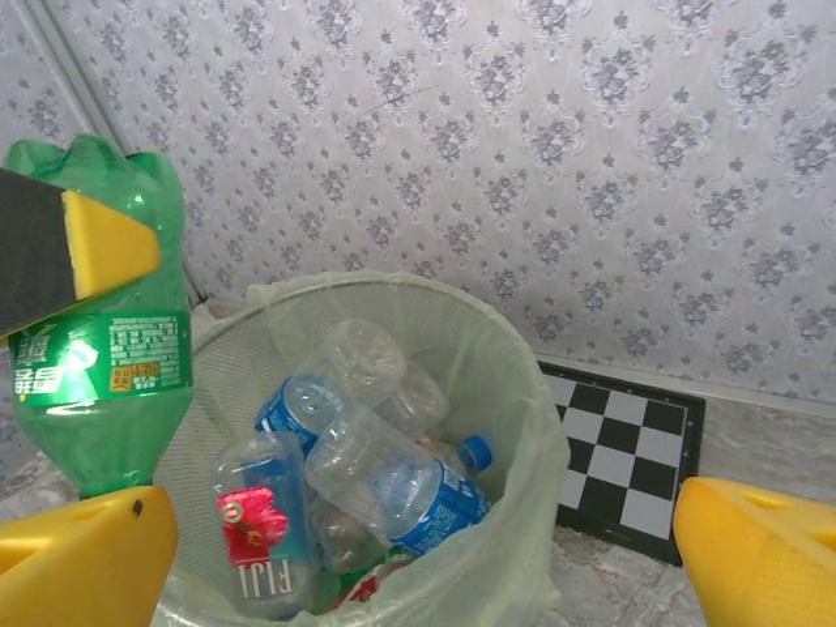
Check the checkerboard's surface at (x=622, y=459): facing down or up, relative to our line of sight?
Up

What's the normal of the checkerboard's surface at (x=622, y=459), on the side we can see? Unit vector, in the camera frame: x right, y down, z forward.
x=-0.15, y=-0.76, z=-0.63

